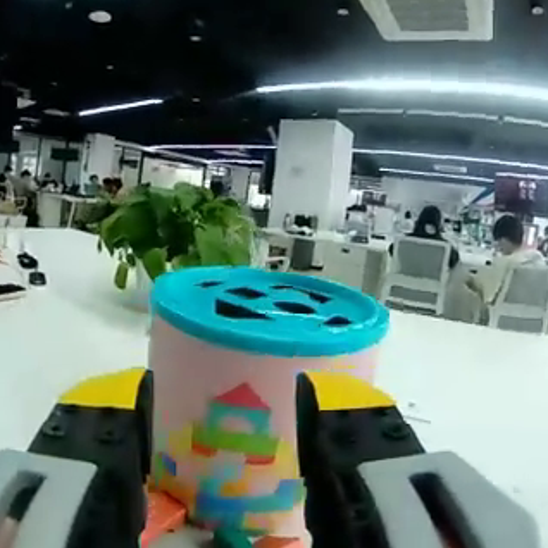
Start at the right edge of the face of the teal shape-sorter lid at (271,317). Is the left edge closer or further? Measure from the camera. closer
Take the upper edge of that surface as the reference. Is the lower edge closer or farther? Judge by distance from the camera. closer
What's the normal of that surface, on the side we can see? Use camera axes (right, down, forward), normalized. x=0.13, y=-0.98, z=-0.17
